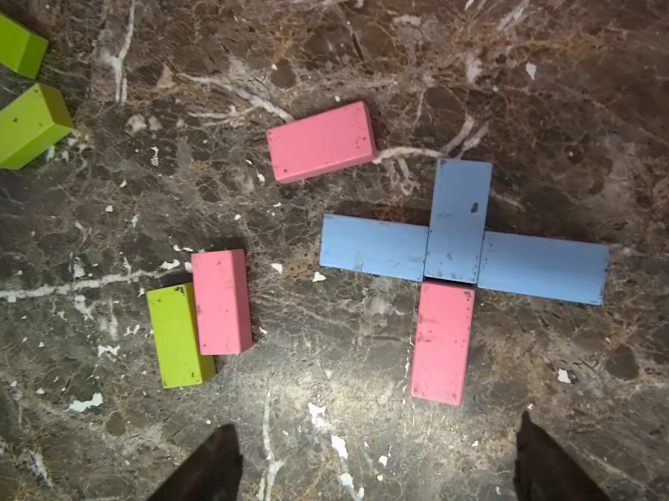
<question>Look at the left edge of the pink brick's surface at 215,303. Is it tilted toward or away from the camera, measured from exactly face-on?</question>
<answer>Away.</answer>
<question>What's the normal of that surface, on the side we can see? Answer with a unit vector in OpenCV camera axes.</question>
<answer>x=-0.28, y=0.06, z=-0.96</answer>
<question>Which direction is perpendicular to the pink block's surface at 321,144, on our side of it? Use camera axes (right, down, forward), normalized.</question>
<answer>x=-0.31, y=0.05, z=-0.95</answer>
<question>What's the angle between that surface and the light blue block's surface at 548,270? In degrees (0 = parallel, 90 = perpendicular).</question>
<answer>0 deg.</answer>
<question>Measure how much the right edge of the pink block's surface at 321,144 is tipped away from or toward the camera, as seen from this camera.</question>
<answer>Toward by 21 deg.</answer>
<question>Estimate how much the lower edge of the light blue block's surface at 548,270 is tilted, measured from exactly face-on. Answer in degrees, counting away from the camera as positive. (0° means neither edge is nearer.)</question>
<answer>6</answer>
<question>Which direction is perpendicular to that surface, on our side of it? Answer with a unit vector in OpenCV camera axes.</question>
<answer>x=-0.31, y=0.06, z=-0.95</answer>
